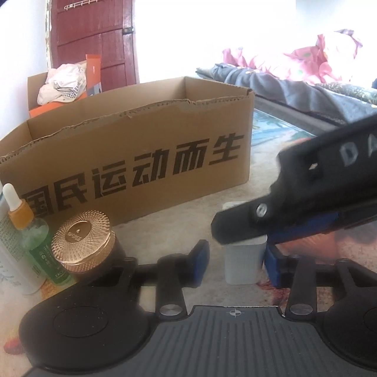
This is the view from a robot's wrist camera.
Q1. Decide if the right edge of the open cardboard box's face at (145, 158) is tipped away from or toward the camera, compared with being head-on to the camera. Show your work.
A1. Normal (right, down, forward): x=0.35, y=0.54, z=-0.77
Result: away from the camera

